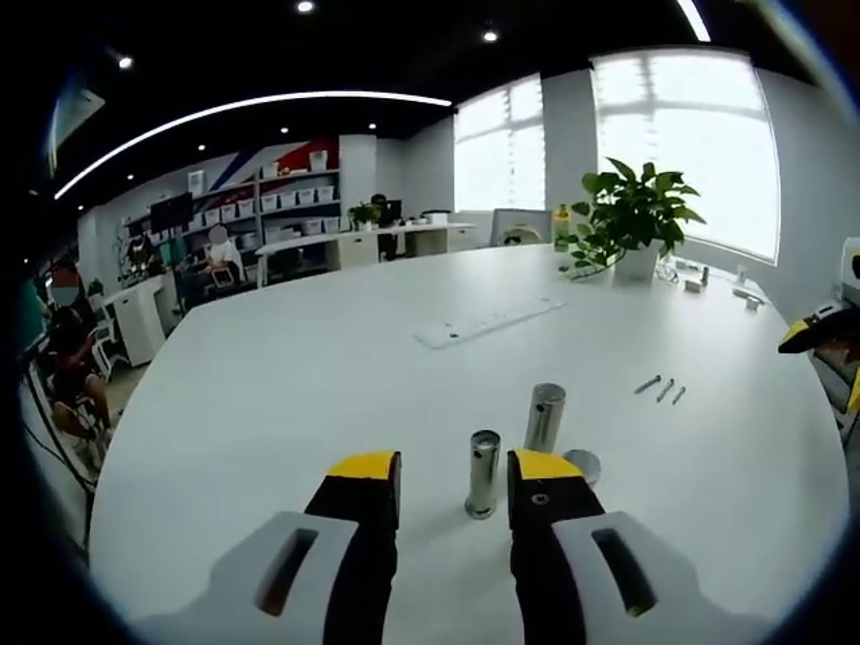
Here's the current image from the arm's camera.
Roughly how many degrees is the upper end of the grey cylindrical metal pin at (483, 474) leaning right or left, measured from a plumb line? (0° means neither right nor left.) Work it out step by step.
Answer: Ends: upper (486, 430); lower (480, 518)
Axis, lower to upper (right, down, forward): (-0.07, -0.93, -0.35)
Up: (-0.05, -0.93, -0.38)
Result: left by 2 degrees
